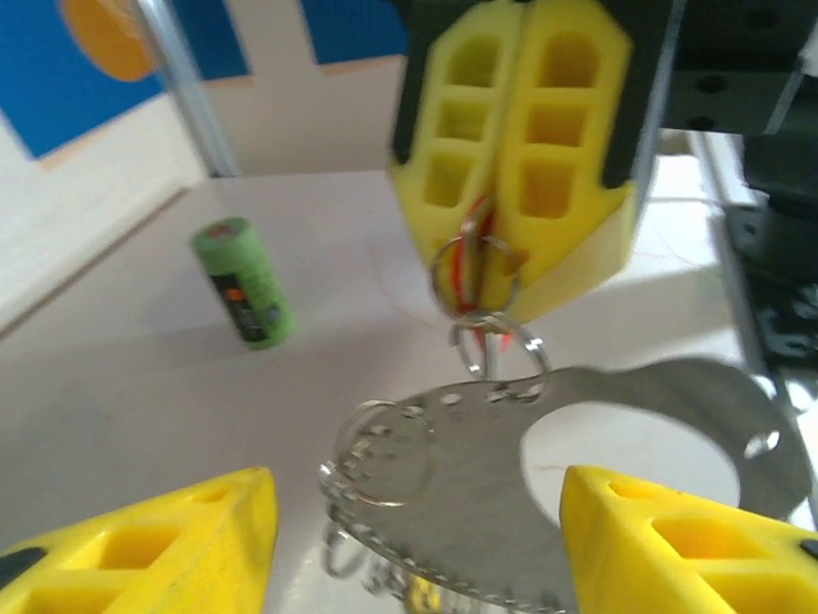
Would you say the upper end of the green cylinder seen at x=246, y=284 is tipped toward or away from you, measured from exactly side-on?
Toward me.
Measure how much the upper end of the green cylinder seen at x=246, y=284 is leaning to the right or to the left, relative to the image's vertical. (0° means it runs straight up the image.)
26 degrees to the left.
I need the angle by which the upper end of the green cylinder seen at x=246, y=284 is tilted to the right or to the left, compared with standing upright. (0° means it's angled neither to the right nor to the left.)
0 degrees.
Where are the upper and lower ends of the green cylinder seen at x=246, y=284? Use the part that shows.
x=215, y=221 and x=275, y=344
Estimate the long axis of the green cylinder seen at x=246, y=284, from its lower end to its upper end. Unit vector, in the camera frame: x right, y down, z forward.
(-0.21, -0.79, -0.58)
